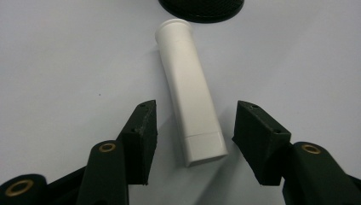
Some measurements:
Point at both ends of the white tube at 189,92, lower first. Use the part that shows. 209,161 and 168,20
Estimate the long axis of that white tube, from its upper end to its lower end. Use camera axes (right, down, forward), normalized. [0.23, 0.89, -0.40]
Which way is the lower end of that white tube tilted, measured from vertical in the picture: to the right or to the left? right
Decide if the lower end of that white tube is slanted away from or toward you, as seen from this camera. toward
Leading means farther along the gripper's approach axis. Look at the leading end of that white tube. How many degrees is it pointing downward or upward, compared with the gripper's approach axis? up by 48 degrees
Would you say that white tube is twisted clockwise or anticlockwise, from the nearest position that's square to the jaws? anticlockwise
